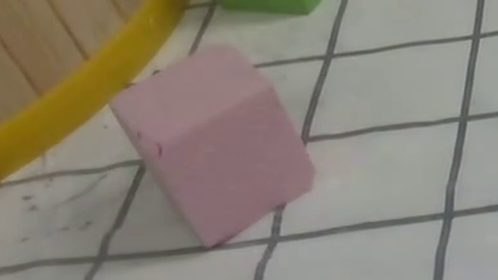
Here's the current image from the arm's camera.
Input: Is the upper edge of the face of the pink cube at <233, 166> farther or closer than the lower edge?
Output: closer
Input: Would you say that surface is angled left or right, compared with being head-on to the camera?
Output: right
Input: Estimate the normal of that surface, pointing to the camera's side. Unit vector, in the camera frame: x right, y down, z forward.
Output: [0.36, 0.45, -0.82]
